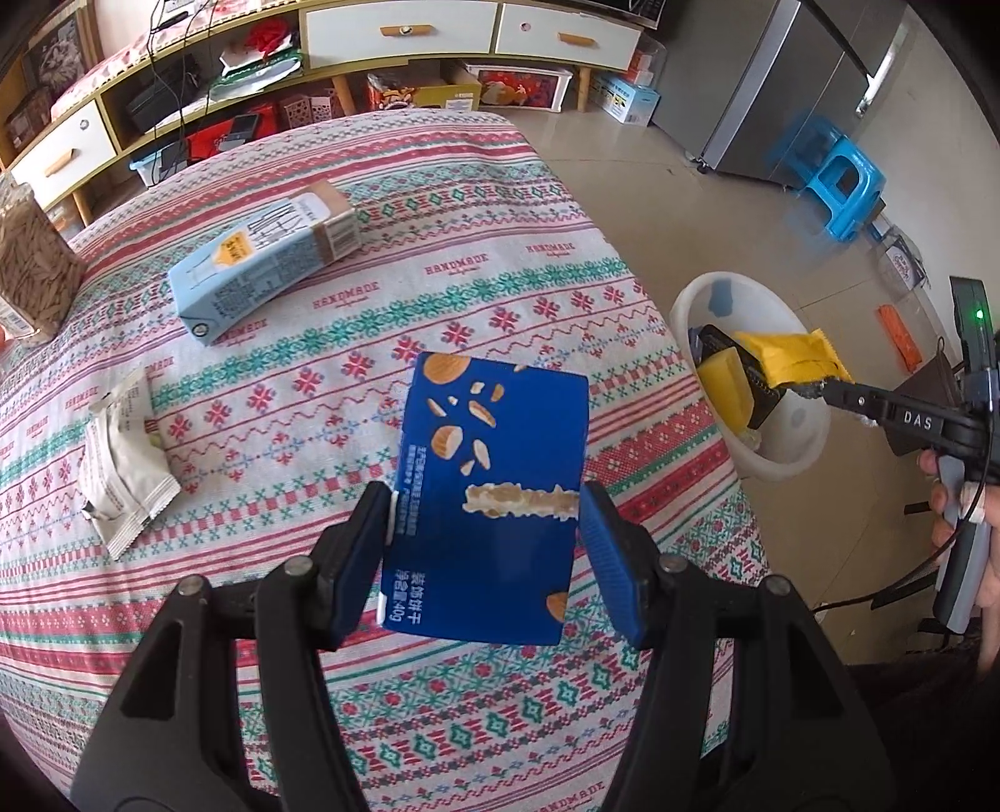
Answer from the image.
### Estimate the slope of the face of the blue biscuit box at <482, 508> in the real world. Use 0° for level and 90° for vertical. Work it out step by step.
Normal (right, down, forward): [0.12, -0.26, -0.96]
Up: [0.17, -0.37, -0.91]
Result: 7 deg

